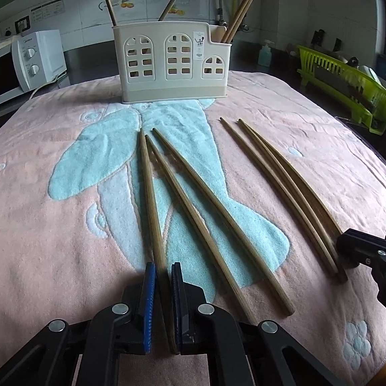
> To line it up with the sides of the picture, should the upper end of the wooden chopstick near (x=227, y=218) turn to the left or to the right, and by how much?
Turn it to the right by 37°
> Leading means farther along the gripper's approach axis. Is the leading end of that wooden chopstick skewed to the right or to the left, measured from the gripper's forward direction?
To the left
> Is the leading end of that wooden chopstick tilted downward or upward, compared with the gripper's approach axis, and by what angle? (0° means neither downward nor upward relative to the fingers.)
Upward by 36°
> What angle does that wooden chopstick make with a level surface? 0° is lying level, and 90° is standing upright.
0°
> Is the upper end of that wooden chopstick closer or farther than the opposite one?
Farther
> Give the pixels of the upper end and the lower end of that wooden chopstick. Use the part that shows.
(x=153, y=128) and (x=292, y=314)
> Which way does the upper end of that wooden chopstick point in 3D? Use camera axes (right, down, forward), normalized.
[-0.48, -0.65, 0.59]
